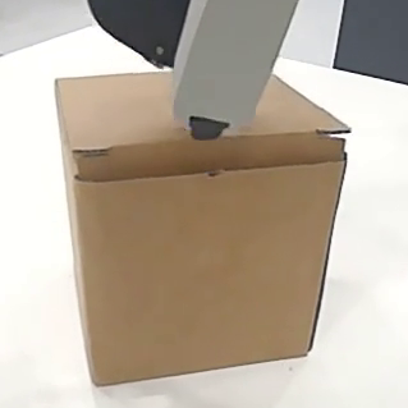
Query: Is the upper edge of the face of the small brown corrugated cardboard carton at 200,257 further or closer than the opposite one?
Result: Closer
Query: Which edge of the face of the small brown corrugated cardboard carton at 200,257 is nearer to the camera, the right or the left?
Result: Left
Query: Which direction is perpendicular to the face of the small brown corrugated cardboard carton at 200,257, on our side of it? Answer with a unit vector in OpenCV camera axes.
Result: x=0.24, y=0.47, z=-0.85
